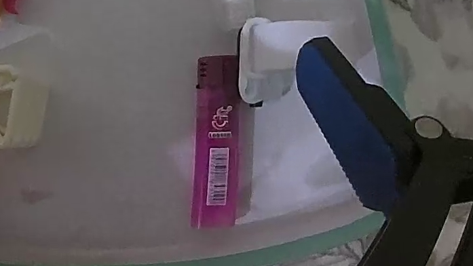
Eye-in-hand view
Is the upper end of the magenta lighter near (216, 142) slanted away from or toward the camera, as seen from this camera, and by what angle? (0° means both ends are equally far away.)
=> toward by 3 degrees
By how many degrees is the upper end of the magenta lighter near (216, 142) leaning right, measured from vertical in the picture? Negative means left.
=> 1
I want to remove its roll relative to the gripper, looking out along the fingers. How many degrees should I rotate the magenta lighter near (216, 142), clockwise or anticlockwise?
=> turn it anticlockwise by 3 degrees
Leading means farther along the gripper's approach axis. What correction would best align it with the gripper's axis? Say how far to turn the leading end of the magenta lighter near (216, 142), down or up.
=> turn it down by 47 degrees
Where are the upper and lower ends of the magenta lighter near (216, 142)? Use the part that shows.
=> (216, 56) and (213, 227)
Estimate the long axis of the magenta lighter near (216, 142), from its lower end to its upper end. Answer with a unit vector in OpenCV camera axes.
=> [-0.03, -1.00, -0.03]
